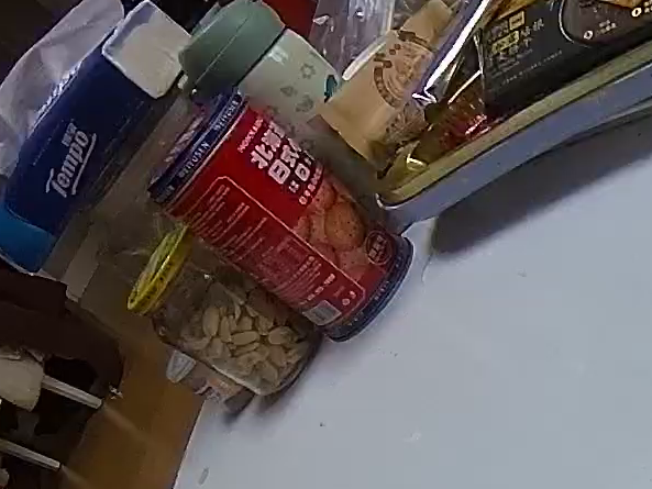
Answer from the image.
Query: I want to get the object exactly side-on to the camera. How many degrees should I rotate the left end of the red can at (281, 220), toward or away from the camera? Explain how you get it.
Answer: Ends: left (186, 129); right (380, 311)
Axis, right to left (right, down, forward): [-0.71, -0.64, -0.29]
Result: turn it away from the camera by 14 degrees
